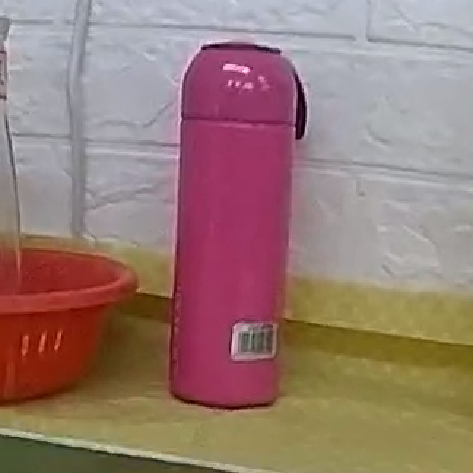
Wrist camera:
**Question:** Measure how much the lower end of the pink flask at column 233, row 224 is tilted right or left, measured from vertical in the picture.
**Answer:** 5° left.

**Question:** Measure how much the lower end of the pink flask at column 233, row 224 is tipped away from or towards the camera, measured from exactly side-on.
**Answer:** 4° away.

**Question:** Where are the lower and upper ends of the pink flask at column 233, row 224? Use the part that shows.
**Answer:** column 217, row 407 and column 247, row 42

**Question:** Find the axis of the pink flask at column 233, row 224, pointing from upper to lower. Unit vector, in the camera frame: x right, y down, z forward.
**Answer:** [-0.09, 0.99, 0.08]

